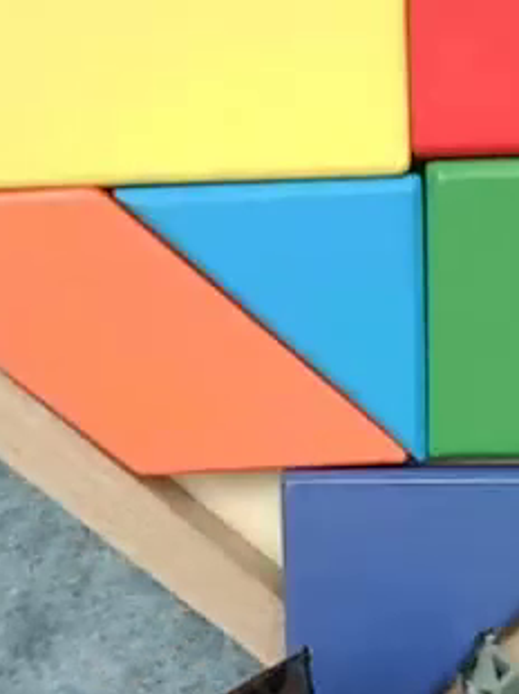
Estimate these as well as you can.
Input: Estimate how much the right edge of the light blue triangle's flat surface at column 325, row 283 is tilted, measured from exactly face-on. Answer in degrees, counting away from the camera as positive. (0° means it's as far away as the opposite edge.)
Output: -4
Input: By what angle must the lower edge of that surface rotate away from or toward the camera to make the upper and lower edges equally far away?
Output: turn it toward the camera by 13 degrees
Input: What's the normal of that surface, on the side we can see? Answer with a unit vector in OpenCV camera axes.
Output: (-0.12, 0.29, -0.95)
